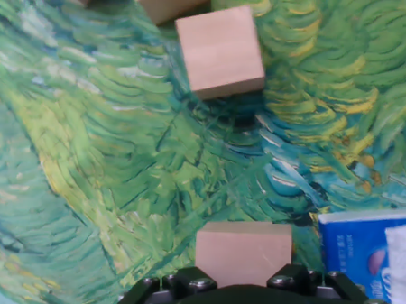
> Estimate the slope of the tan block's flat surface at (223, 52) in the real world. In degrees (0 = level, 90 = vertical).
1°.
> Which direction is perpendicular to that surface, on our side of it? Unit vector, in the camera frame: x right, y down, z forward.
(-0.12, -0.03, -0.99)
